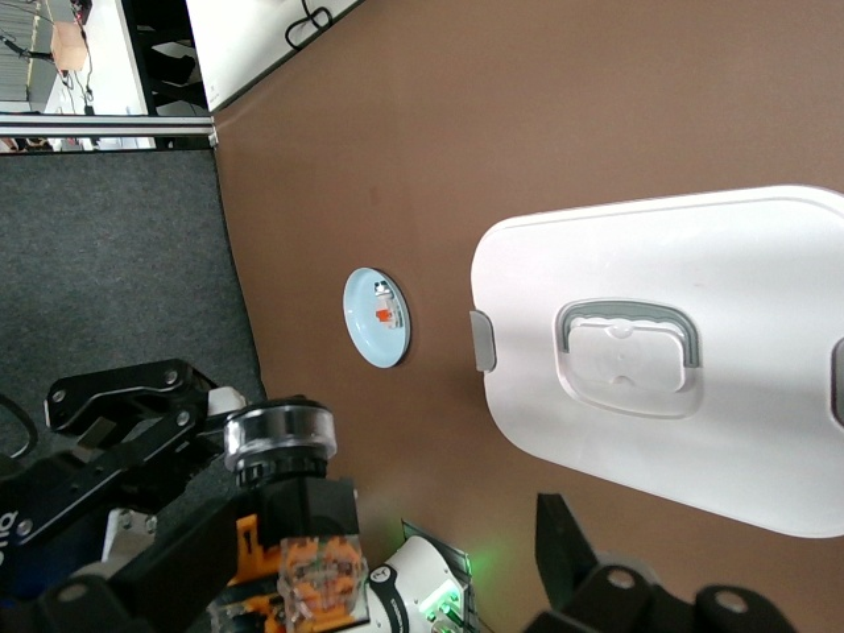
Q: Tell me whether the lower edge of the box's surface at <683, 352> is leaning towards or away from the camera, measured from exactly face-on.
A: Away.
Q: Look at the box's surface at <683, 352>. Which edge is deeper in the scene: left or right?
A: Left.
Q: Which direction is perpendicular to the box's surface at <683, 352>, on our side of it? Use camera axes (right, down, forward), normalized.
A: (-0.75, 0.23, -0.62)
